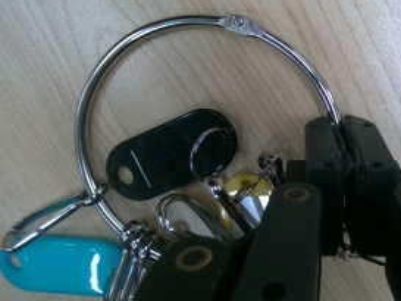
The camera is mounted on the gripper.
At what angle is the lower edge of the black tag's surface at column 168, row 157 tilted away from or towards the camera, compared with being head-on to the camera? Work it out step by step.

Normal (right, down, forward): [-0.38, 0.16, -0.91]
Result: away from the camera by 11°

